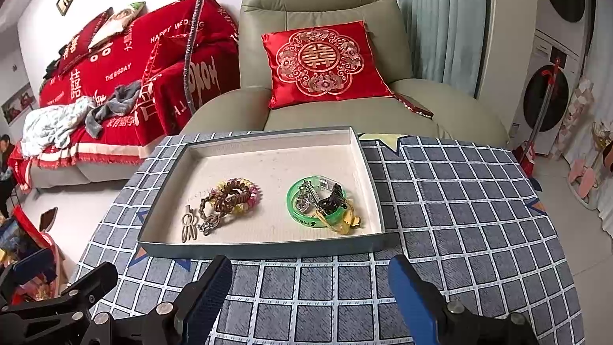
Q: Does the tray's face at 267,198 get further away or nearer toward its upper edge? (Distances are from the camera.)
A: Further away
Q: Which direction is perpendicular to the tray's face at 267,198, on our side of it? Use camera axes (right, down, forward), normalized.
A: (-0.07, -0.76, -0.64)
